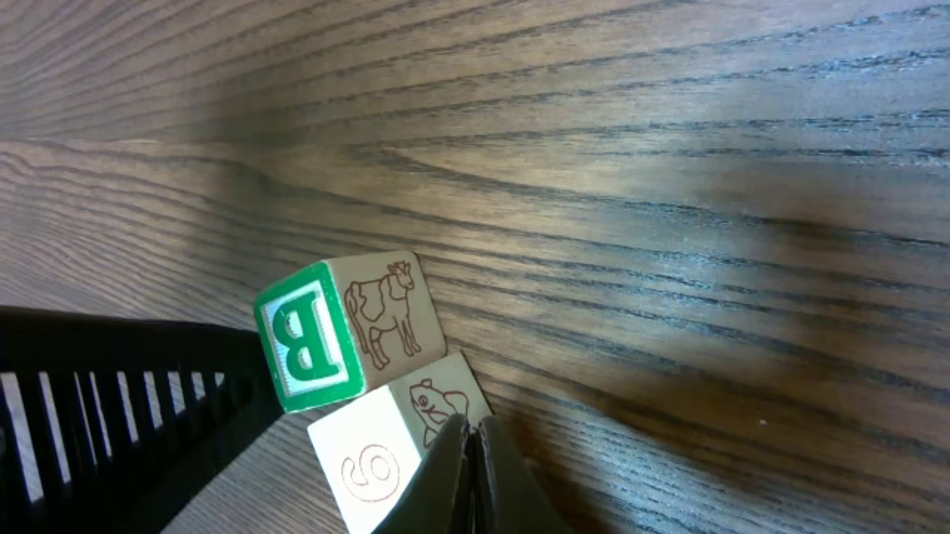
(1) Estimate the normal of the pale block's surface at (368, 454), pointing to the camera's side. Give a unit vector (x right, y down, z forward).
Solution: (-0.47, 0.02, -0.88)
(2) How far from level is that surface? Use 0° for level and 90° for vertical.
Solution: 5°.
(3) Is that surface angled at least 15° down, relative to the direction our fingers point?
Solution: No.
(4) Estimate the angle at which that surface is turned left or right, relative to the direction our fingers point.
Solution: 30° left.
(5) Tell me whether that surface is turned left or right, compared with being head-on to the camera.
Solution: Left.
